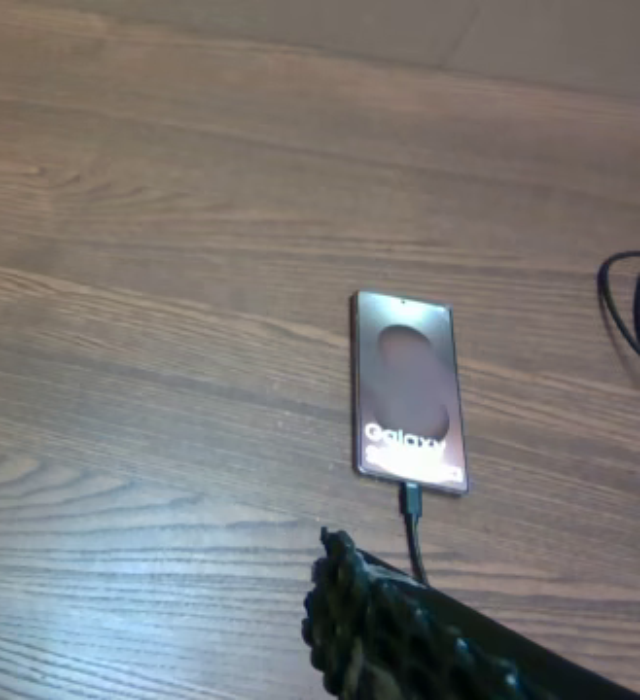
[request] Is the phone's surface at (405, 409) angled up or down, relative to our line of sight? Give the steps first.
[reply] Normal (right, down, forward): x=0.38, y=-0.48, z=-0.79
Result: Up
